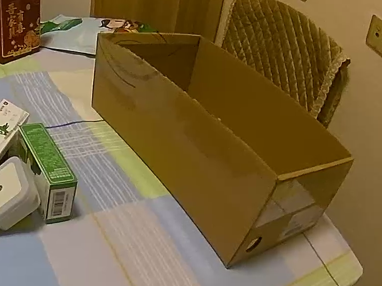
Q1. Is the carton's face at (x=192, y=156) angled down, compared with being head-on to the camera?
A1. Yes

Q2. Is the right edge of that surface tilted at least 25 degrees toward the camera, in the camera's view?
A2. Yes

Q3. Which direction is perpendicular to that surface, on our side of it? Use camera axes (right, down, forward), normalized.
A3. x=-0.73, y=0.15, z=-0.67

